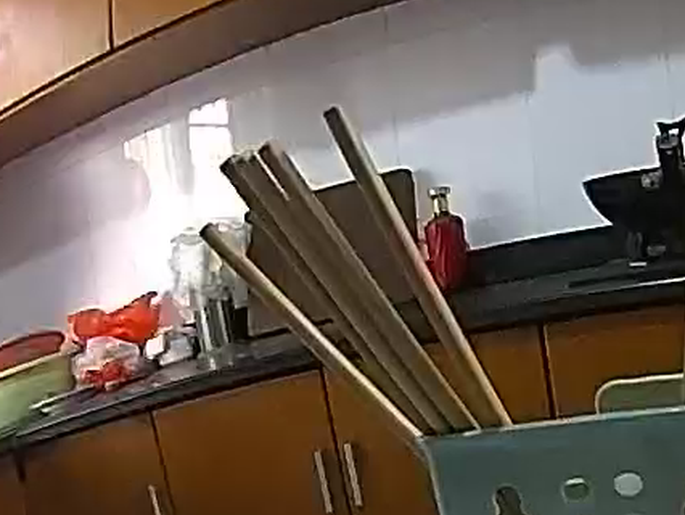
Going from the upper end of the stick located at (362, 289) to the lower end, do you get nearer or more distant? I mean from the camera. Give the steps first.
Ends: lower (463, 435); upper (265, 144)
Axis, upper to lower (right, down, forward): [0.57, 0.81, 0.14]
Result: More distant.
